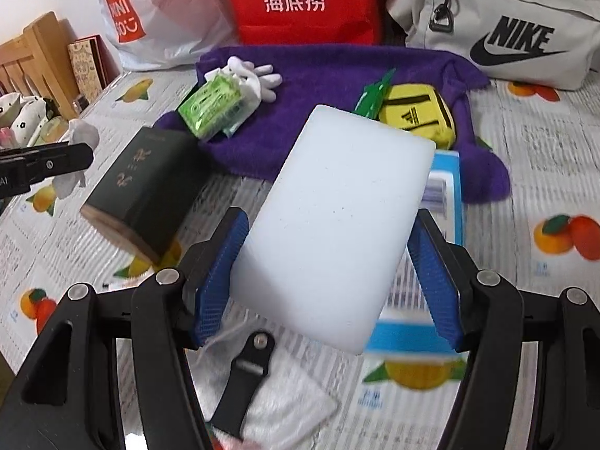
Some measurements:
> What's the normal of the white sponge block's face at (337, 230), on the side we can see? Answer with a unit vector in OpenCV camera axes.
[-0.16, -0.28, -0.95]
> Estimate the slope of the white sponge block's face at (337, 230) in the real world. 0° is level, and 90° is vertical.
14°
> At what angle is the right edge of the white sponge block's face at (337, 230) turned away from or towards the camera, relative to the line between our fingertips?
5° towards
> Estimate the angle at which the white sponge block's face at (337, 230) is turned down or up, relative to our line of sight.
15° up
